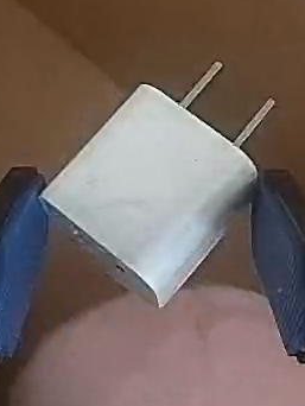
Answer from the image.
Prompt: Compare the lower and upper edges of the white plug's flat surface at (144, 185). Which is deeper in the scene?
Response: upper

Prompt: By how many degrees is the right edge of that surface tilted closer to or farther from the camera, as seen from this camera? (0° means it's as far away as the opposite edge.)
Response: 1 deg closer

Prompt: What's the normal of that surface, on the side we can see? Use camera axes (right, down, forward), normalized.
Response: [0.00, -0.29, -0.96]

